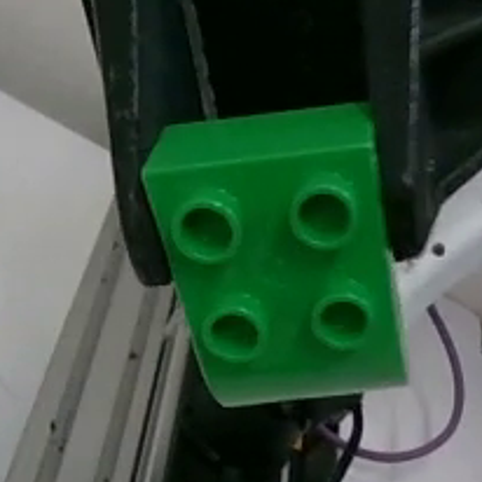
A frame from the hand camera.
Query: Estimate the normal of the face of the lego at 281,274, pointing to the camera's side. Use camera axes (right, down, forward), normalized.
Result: [-0.14, 0.37, -0.92]
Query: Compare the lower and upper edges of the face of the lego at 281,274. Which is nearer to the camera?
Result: Upper
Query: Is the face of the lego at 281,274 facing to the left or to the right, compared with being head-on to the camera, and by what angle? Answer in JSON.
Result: {"direction": "left", "degrees": 7}
